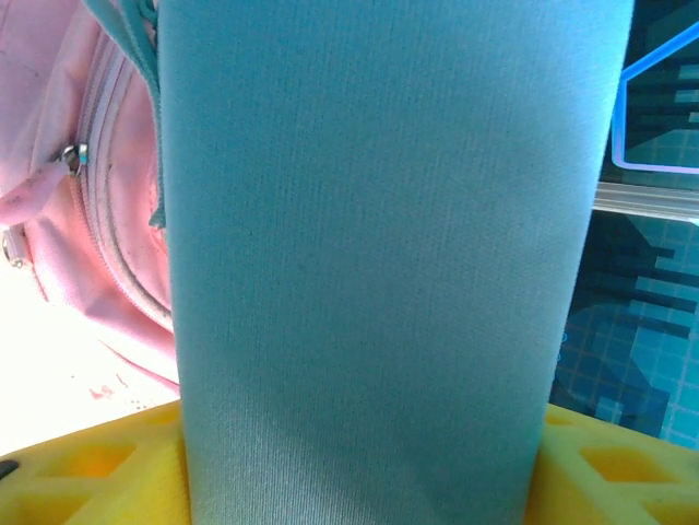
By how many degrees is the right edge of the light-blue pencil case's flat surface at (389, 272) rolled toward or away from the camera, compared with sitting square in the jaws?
2 deg away from the camera
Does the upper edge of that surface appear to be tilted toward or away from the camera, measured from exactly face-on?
Toward the camera
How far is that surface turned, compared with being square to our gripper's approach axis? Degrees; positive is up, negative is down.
15
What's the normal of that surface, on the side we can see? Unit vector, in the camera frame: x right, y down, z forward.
x=0.01, y=0.22, z=-0.98
